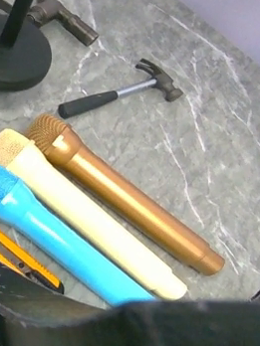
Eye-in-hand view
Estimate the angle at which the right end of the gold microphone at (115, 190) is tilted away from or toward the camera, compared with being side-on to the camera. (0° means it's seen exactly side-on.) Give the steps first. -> Ends: right (217, 271); left (31, 124)
Axis, left to right (right, down, forward): [0.71, 0.64, 0.29]
Result: away by 18°
